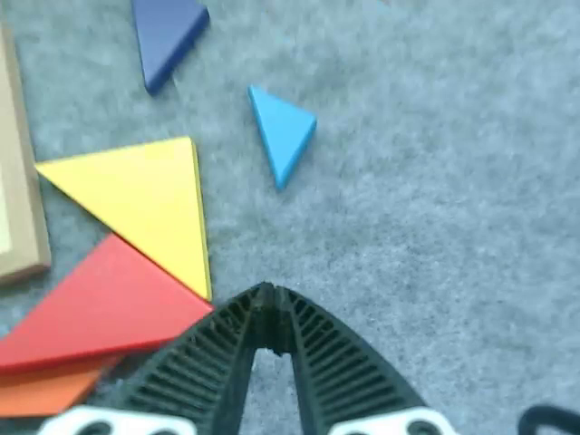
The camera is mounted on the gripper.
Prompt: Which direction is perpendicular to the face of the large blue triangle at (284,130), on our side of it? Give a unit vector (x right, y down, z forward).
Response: x=-0.06, y=-0.23, z=-0.97

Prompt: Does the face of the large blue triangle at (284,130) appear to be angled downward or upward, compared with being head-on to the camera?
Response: up

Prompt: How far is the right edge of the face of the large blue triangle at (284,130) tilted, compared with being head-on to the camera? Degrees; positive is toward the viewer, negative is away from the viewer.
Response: 5

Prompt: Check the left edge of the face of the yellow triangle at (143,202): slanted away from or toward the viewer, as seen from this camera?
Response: away

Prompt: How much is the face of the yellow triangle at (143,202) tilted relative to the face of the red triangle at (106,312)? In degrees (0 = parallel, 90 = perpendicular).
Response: 11°

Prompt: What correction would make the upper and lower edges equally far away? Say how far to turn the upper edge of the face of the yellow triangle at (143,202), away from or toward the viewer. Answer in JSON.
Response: {"turn": "toward", "degrees": 18}

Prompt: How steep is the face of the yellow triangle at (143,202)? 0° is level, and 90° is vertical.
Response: 1°

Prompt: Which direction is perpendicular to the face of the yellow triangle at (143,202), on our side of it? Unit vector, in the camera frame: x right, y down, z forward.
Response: x=-0.08, y=-0.25, z=-0.96

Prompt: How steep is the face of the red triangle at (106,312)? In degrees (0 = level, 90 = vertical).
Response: 12°

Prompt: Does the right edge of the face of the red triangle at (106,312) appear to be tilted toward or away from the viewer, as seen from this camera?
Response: toward

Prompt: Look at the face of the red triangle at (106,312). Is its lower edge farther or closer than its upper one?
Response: closer

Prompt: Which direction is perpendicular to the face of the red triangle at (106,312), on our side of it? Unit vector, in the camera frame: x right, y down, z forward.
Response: x=-0.09, y=-0.43, z=-0.90

